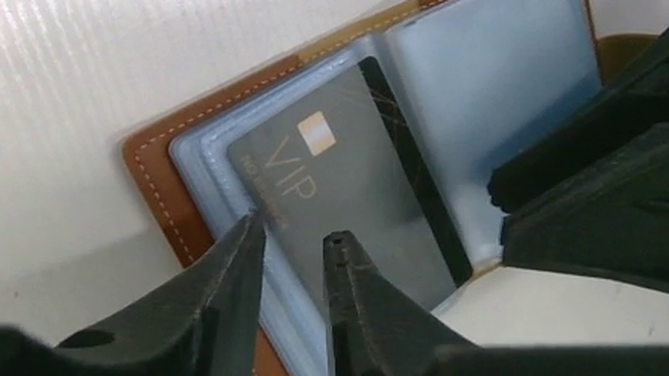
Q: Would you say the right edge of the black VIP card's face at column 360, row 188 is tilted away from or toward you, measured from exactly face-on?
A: Away
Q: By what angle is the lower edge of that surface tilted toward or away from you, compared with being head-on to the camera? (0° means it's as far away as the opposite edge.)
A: Away by 11 deg
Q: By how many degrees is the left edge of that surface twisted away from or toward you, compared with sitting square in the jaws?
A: Toward by 25 deg
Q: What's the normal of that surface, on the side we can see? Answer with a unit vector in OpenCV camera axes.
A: [0.44, 0.16, -0.88]
